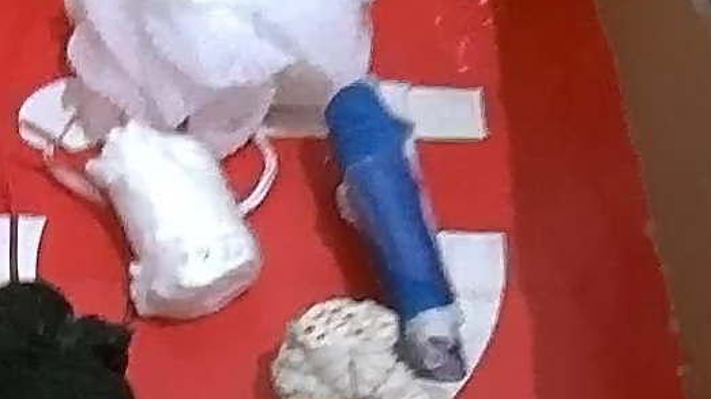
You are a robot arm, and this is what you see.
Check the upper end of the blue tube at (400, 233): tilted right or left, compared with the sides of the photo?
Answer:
Left
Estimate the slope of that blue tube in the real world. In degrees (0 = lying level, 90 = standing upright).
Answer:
1 degree
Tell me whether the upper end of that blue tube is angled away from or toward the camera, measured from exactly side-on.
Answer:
Away from the camera
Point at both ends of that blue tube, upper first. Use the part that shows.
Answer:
(348, 83) and (447, 385)
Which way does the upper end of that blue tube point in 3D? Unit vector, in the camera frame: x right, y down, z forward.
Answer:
(-0.23, -0.76, 0.61)
